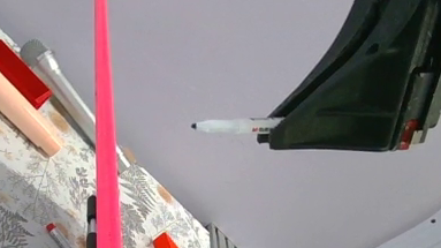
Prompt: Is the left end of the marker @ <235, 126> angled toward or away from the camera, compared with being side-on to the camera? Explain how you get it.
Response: Ends: left <191, 127>; right <281, 125>
Axis, right to left (right, down, forward): [-0.97, -0.01, -0.25]
Result: toward the camera

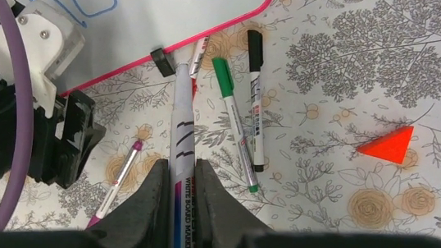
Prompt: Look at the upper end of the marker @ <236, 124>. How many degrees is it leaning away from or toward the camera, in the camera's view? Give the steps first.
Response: Ends: upper <218, 57>; lower <253, 192>
Axis, lower to upper (right, down, forward): [-0.25, -0.97, 0.03]
Result: away from the camera by 1 deg

